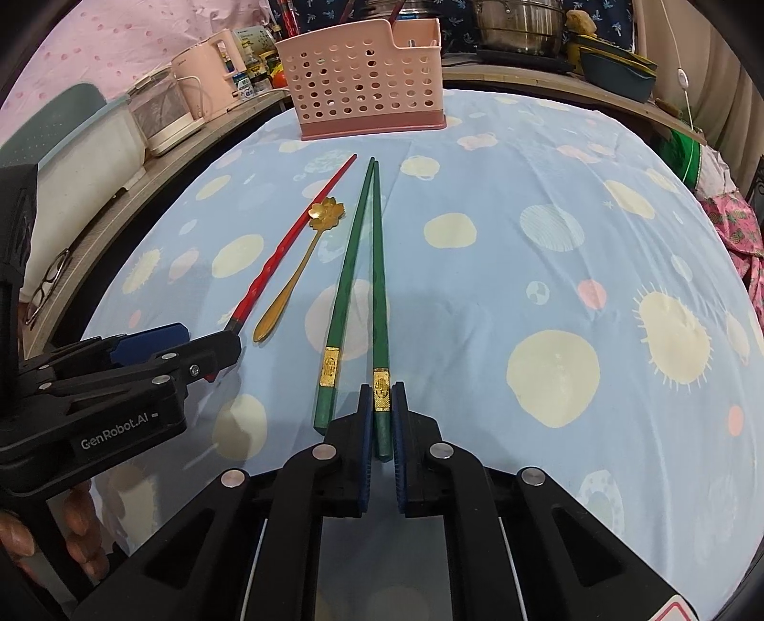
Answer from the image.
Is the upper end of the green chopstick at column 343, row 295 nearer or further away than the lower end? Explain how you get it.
Ends: upper column 372, row 157; lower column 320, row 434
Axis, lower to upper (right, down, forward): [0.07, -0.81, 0.58]
Result: further away
